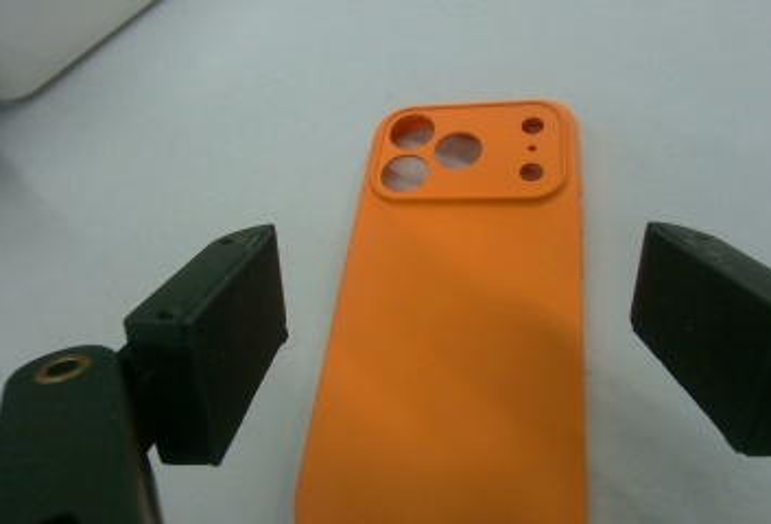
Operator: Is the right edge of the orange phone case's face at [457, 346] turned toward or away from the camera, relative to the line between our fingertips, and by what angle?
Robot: 11° toward
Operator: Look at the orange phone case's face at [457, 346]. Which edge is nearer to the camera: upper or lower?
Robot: lower
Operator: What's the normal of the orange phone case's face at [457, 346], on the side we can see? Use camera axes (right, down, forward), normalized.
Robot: (-0.26, -0.46, -0.85)
